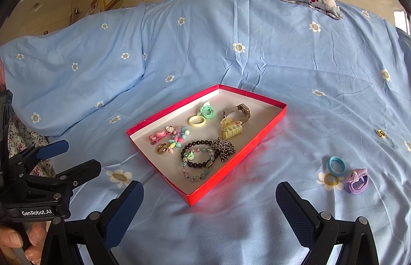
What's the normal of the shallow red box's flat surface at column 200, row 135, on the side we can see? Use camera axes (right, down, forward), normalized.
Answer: x=-0.12, y=-0.80, z=-0.59
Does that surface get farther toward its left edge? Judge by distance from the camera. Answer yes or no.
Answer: Yes
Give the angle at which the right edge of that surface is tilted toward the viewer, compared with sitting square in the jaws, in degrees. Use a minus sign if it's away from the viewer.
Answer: 7
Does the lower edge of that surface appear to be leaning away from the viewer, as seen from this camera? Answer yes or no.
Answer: No
